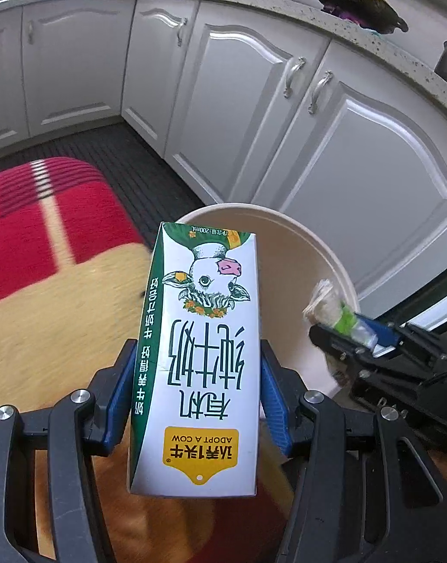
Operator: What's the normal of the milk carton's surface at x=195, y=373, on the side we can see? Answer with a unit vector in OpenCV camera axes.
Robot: x=0.20, y=-0.46, z=-0.87
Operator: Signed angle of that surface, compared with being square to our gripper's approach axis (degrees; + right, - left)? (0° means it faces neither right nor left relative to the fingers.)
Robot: 8
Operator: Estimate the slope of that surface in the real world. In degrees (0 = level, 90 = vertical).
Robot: 7°
